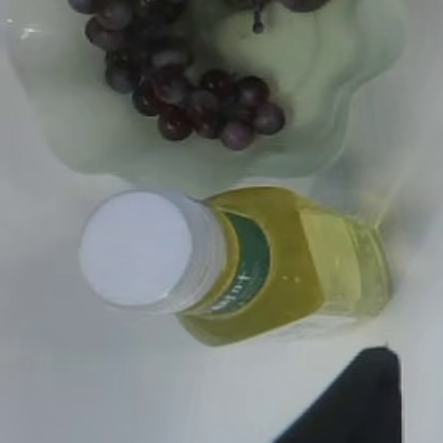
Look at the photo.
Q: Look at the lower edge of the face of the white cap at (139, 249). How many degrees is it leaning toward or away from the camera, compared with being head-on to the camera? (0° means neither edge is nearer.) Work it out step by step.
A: Normal (right, down, forward): x=-0.39, y=-0.10, z=-0.91
Result: Toward the camera by 5°.
